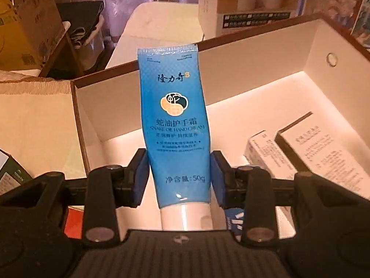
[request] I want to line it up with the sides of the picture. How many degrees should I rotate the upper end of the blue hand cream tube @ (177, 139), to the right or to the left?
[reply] Turn it 6° right.
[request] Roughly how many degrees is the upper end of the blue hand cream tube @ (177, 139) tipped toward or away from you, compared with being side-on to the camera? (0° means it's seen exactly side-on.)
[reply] 22° away.
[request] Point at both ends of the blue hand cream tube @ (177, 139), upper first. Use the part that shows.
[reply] (168, 45) and (186, 232)
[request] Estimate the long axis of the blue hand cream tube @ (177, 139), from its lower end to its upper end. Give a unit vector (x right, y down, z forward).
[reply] x=-0.10, y=-0.94, z=0.32
